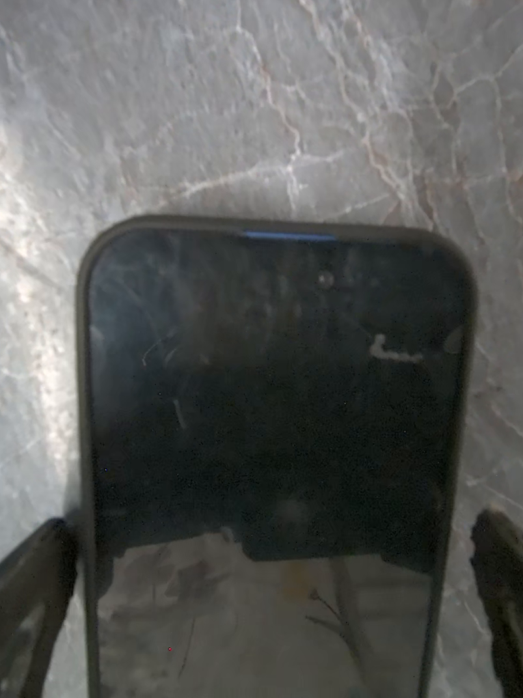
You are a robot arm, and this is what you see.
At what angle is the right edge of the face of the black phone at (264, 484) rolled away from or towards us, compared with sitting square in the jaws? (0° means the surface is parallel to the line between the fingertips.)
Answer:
5° away from us
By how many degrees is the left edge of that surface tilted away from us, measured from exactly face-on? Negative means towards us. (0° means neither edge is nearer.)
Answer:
-6
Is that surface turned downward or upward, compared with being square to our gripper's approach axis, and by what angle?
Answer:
16° upward
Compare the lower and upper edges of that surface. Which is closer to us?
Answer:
The upper edge
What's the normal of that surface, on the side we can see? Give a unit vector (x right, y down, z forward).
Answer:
[0.08, 0.30, -0.95]
